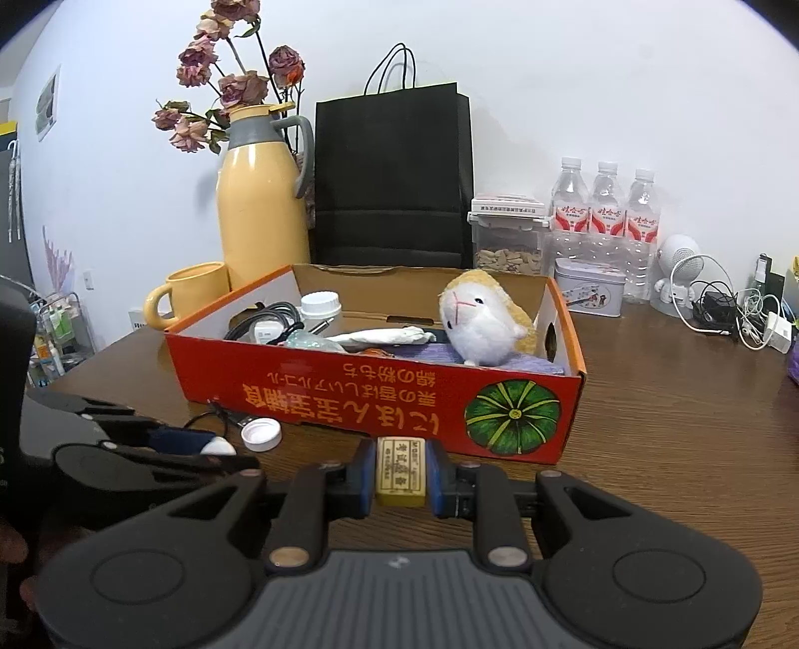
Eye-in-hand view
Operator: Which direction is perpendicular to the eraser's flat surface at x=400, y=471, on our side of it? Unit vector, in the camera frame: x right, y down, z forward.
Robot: x=-0.02, y=-0.82, z=-0.58
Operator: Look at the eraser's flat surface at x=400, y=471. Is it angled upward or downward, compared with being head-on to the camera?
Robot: up
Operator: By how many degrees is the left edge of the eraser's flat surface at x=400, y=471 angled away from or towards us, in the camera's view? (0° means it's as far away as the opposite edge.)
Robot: away by 2°
